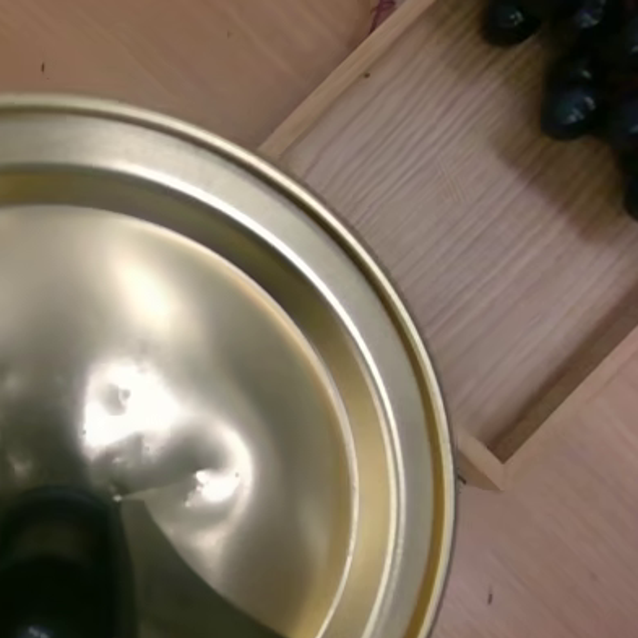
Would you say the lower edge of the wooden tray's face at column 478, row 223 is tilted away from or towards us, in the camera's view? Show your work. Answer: Normal (right, down, forward): [0.32, -0.11, -0.94]
Result: towards
